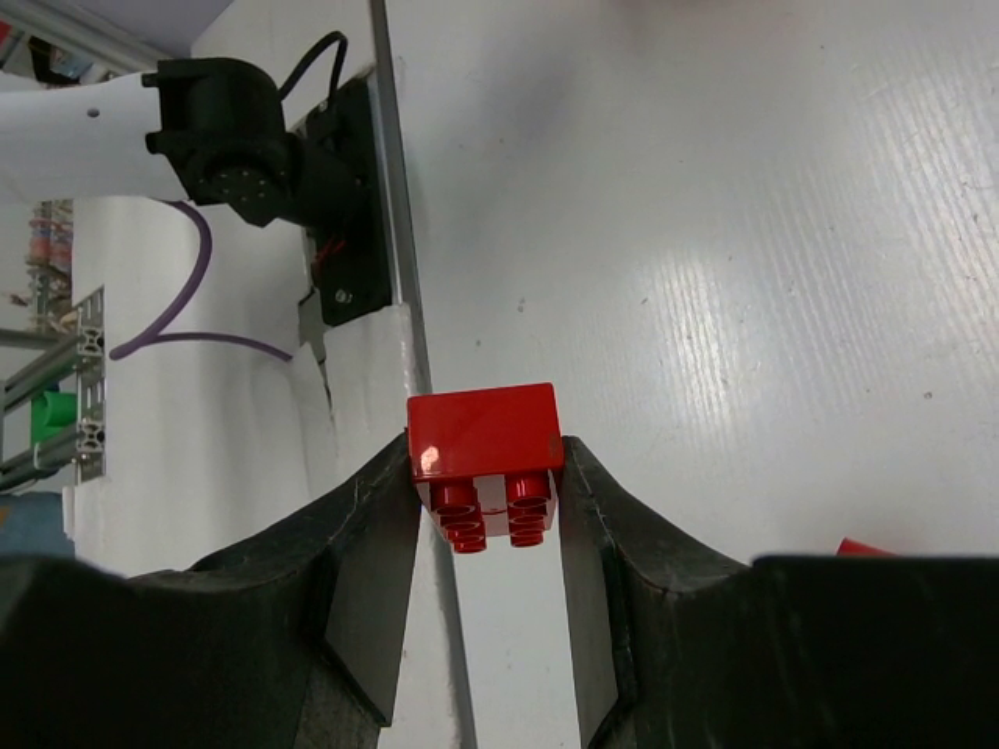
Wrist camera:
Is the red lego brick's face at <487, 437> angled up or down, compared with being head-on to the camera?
up
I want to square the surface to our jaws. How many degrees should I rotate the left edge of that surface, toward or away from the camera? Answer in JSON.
{"turn": "none", "degrees": 0}
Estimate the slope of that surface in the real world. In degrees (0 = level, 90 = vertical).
38°
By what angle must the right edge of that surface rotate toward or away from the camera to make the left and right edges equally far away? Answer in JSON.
{"turn": "away", "degrees": 3}
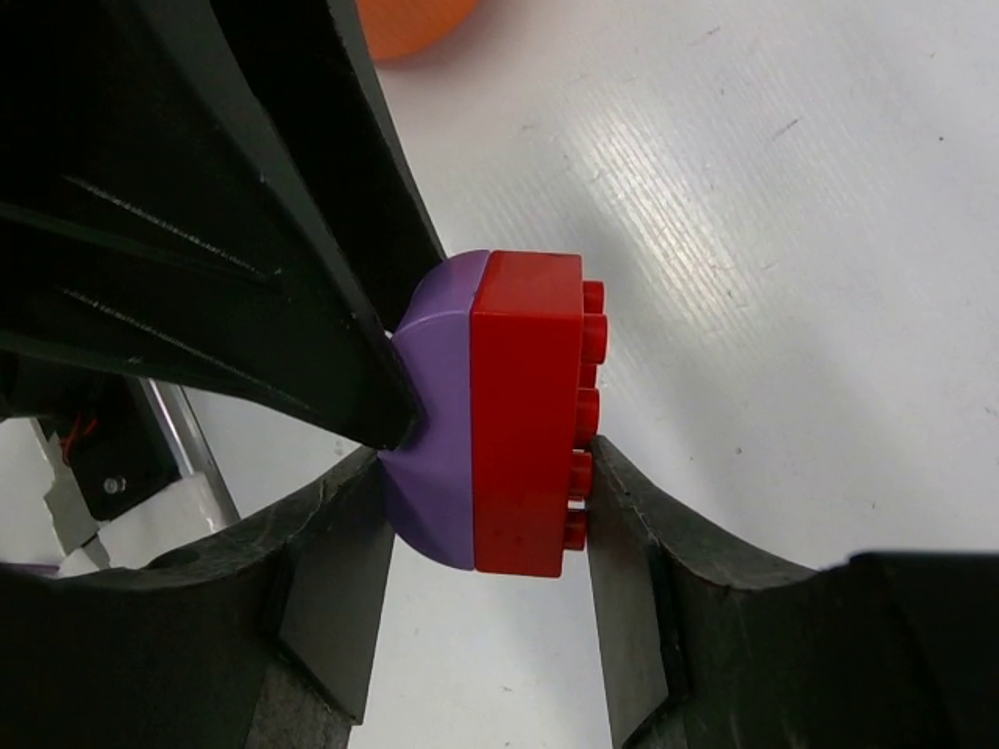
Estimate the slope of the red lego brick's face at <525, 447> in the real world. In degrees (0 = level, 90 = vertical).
32°
